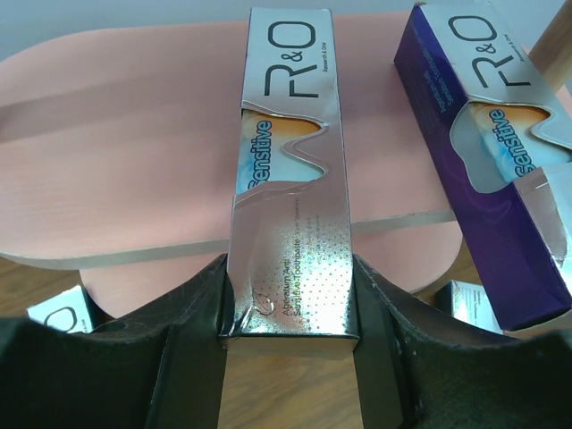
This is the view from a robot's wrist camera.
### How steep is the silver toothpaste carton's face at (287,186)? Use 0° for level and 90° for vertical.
1 degree

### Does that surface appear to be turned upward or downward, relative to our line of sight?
up

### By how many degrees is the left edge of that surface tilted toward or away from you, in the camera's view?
toward by 1 degree

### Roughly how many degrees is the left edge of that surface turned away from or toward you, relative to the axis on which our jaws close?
toward by 2 degrees

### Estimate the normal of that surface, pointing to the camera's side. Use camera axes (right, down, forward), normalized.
x=0.02, y=-0.49, z=-0.87

